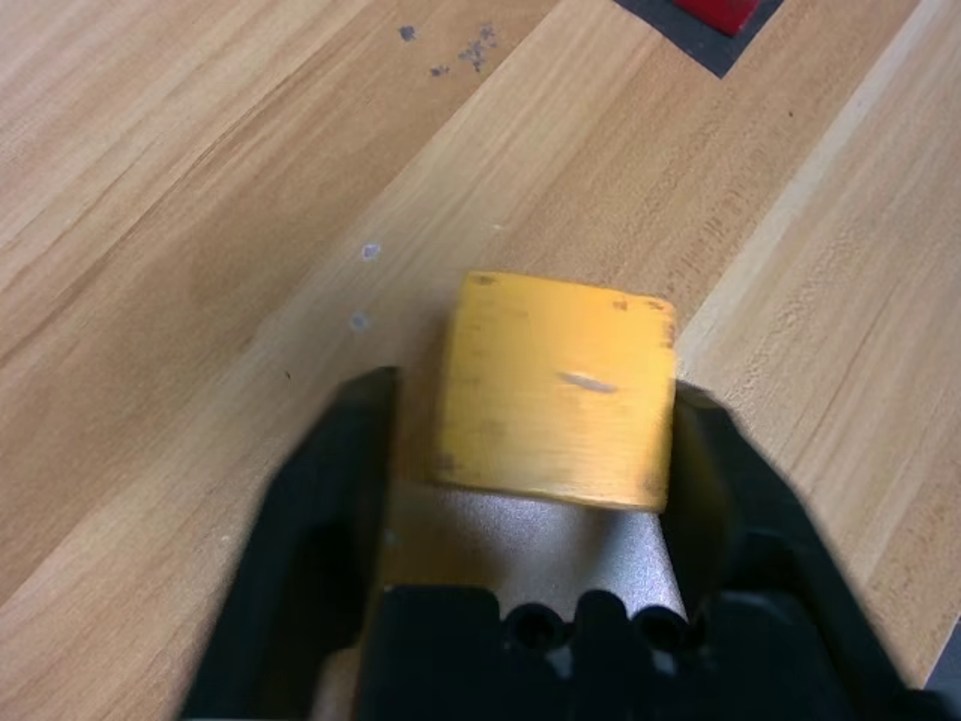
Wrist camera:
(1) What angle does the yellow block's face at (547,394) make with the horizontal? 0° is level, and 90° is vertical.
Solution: 7°
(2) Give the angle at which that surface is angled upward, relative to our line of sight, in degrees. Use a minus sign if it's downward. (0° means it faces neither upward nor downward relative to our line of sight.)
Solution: 6
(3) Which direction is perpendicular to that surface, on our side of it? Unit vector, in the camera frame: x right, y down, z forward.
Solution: (-0.02, -0.16, -0.99)
